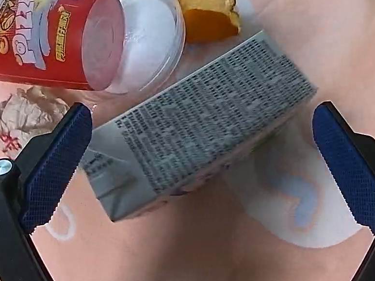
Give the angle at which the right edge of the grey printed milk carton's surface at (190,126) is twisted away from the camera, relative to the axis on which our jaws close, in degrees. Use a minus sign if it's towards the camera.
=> -3
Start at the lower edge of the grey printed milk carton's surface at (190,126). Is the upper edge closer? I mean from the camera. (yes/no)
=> No
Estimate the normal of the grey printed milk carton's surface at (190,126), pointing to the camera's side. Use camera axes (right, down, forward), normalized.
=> x=-0.08, y=-0.17, z=-0.98
